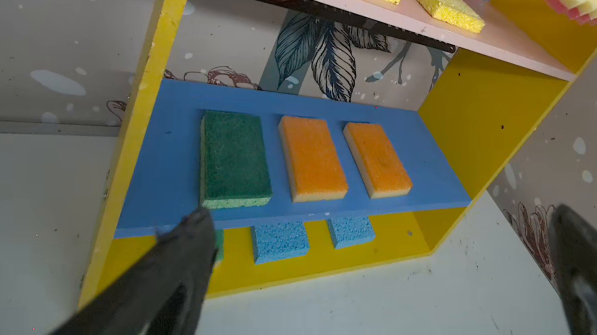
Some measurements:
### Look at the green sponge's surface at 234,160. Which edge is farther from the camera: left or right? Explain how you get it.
Normal (right, down, forward): [0.35, -0.61, -0.71]
Result: right

